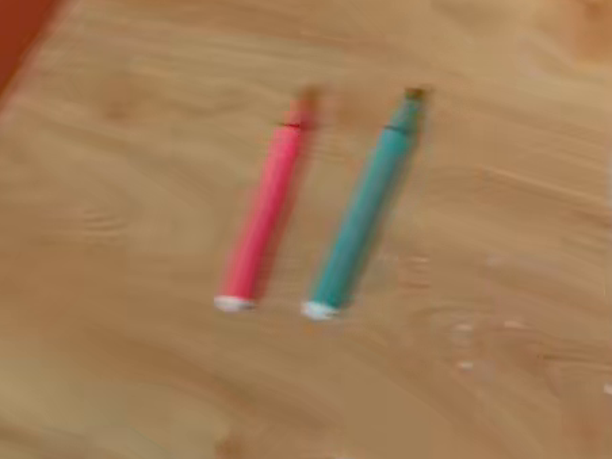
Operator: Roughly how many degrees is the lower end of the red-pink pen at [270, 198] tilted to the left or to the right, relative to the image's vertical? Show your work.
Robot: Ends: lower [232, 312]; upper [306, 89]
Result: 18 degrees to the left.
